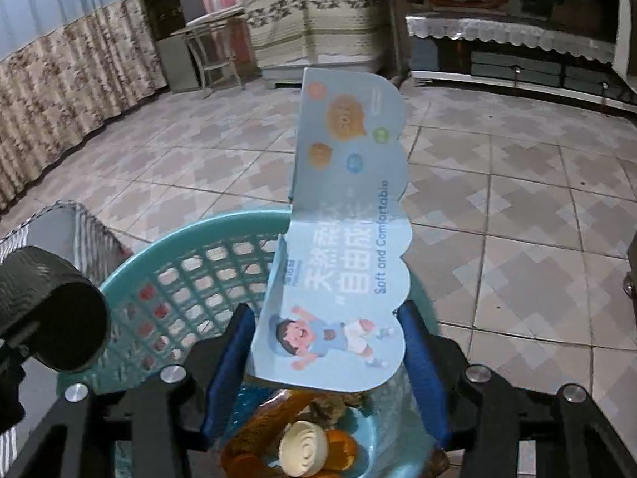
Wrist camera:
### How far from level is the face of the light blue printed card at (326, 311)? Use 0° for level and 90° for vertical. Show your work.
Normal (right, down, forward): (0.04, -0.72, -0.69)
Up: (-0.17, -0.71, -0.69)
Result: 12°

